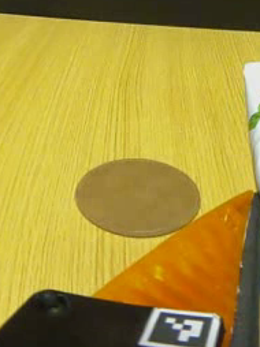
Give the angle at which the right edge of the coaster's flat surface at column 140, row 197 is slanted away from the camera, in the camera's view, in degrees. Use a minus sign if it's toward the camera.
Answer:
0
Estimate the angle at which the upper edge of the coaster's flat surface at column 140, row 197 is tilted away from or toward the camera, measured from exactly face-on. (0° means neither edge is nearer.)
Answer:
43 degrees away.
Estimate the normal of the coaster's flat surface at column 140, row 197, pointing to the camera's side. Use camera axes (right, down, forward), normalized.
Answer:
x=0.00, y=-0.73, z=-0.68
